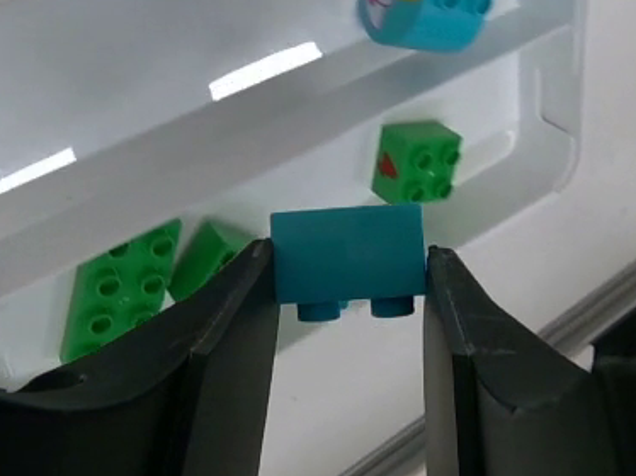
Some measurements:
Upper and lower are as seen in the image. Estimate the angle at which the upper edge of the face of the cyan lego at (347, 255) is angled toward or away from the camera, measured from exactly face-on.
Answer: Toward the camera by 6°.
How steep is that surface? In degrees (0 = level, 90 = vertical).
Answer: 48°.
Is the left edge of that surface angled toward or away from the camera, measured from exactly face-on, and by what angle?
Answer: Away from the camera by 5°.
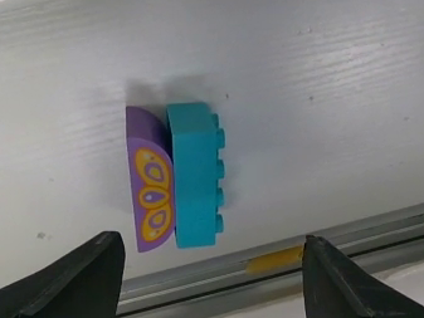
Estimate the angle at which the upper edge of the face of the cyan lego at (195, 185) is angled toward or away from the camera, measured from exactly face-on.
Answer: Toward the camera by 32°.
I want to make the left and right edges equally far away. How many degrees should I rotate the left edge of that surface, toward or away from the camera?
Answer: Turn it away from the camera by 10°.
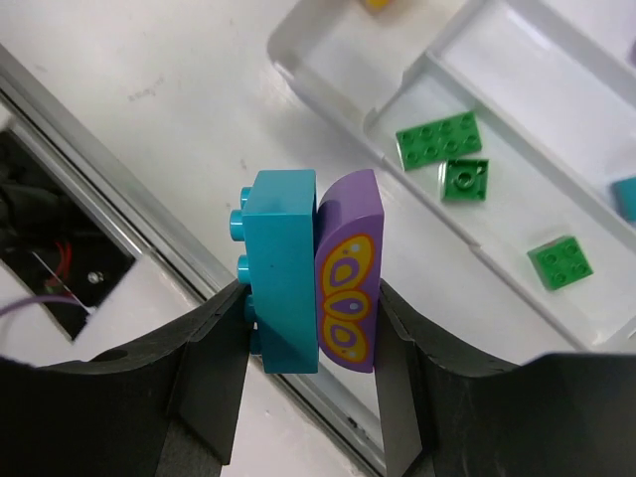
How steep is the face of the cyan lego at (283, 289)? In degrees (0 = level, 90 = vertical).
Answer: 30°.
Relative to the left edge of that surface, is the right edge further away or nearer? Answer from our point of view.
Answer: Nearer.
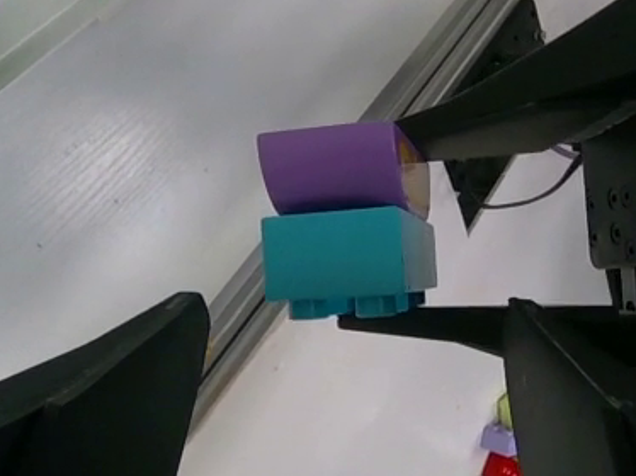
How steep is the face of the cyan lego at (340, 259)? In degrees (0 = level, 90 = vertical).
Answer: 64°.
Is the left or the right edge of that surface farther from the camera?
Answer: The left edge.
